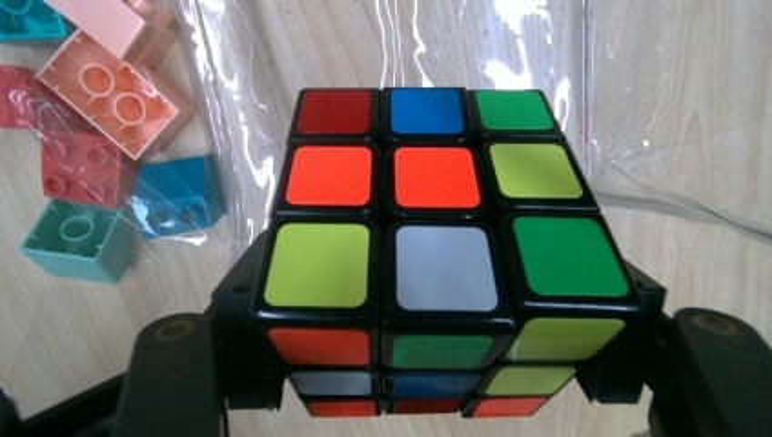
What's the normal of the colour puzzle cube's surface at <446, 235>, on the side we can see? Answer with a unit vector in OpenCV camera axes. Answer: [-0.01, -0.59, -0.81]
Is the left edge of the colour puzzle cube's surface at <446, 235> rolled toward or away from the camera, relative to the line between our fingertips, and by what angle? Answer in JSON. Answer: {"direction": "away", "degrees": 1}
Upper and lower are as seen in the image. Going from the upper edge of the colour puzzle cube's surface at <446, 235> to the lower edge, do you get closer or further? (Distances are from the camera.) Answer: closer
